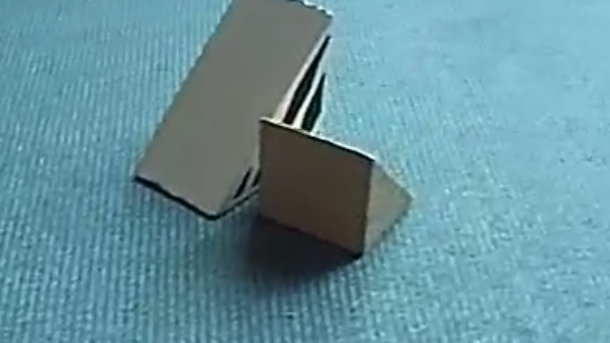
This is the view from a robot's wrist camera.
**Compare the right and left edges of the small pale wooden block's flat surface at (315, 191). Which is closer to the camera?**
right

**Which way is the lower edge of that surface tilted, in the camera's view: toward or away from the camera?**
away

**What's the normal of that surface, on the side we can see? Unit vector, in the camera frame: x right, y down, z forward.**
(-0.50, 0.45, -0.73)

